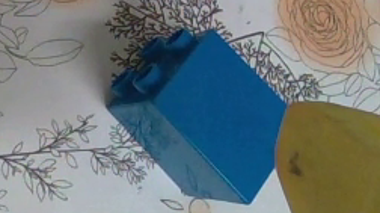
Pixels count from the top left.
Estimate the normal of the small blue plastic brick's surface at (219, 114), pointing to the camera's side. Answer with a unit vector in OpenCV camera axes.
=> (0.50, -0.07, -0.86)
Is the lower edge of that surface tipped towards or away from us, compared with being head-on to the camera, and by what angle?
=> towards us by 4°
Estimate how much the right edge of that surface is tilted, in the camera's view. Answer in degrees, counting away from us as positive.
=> 32
